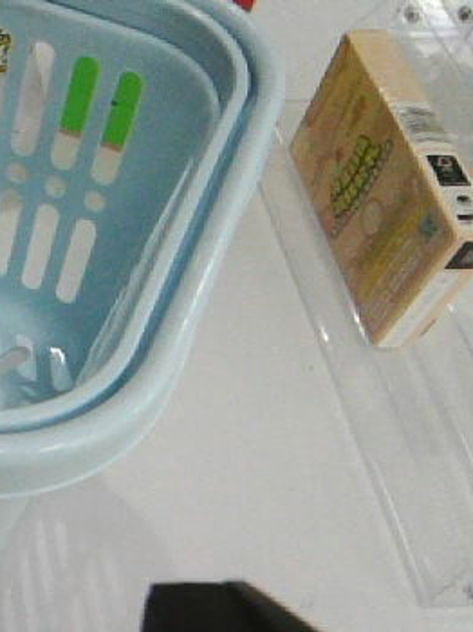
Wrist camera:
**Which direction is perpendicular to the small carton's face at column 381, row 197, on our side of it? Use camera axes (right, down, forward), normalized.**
(-0.91, 0.00, -0.42)

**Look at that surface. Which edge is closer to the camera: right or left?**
Right.

